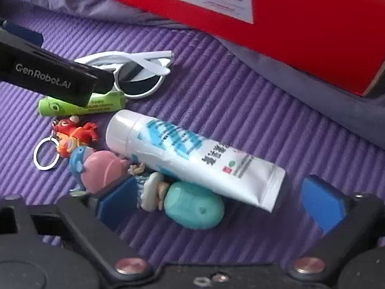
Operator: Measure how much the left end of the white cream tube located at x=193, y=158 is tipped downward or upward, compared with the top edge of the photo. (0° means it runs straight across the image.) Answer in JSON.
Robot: {"direction": "up", "degrees": 22}
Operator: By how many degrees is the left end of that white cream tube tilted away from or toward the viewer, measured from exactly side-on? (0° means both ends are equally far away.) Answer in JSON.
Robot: {"direction": "away", "degrees": 16}
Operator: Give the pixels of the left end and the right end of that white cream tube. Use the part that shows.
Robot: x=108, y=123 and x=279, y=190
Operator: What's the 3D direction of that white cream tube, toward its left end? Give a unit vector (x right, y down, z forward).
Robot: x=-0.90, y=-0.34, z=0.27
